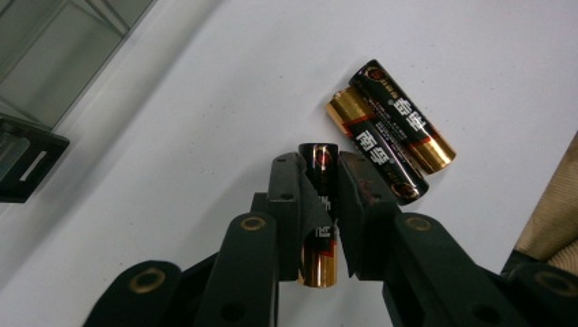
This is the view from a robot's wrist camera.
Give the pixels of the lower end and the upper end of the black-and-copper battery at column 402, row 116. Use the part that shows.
column 445, row 166 and column 361, row 68

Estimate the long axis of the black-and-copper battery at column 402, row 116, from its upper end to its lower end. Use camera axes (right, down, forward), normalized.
x=0.64, y=0.77, z=-0.03

